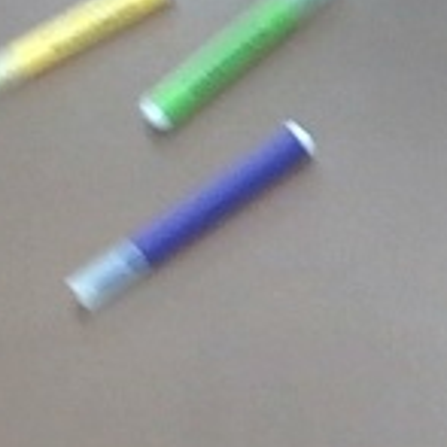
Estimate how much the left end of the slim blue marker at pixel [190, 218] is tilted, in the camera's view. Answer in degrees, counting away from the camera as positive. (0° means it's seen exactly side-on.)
-10
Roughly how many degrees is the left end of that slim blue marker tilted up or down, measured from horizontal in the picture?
35 degrees down
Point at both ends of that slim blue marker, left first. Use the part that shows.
[75, 298] and [309, 135]
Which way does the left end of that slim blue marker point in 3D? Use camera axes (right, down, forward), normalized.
x=-0.81, y=0.56, z=-0.19
